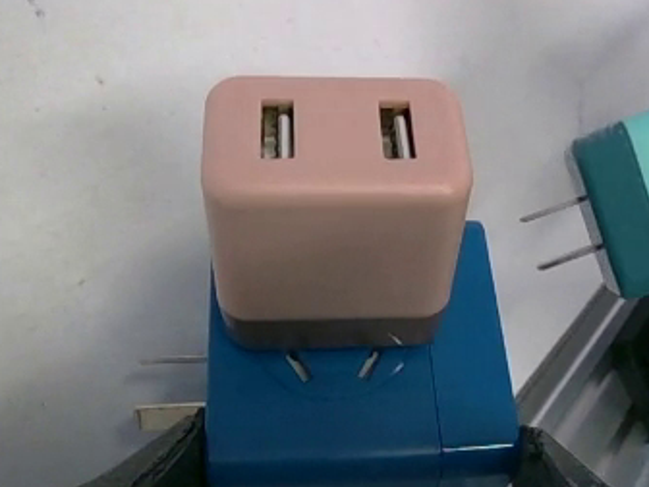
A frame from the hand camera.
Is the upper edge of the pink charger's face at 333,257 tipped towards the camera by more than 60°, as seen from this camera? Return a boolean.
False
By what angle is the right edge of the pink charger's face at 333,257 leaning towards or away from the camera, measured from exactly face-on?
Away from the camera by 7°.
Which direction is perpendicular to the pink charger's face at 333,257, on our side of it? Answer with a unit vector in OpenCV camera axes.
[0.07, 0.74, -0.66]
